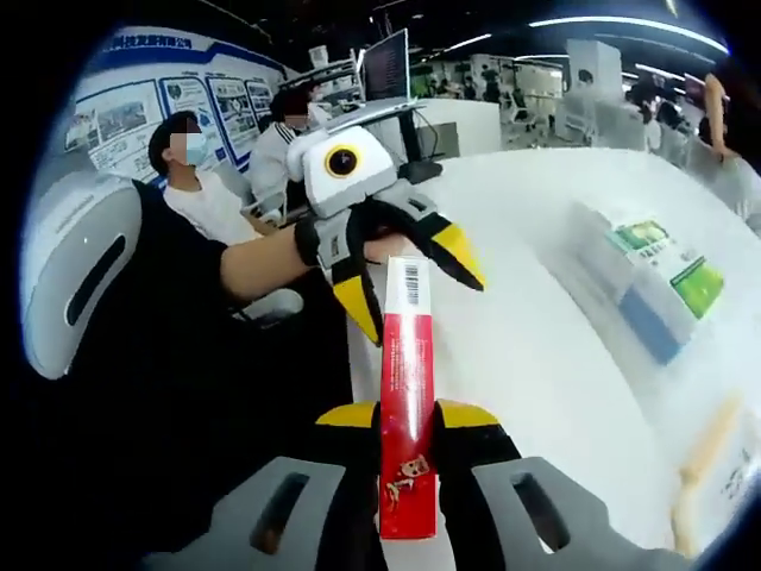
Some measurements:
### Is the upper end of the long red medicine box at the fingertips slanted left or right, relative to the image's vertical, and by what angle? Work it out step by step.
Ends: upper (x=409, y=257); lower (x=406, y=539)
Result: Right by 1°.

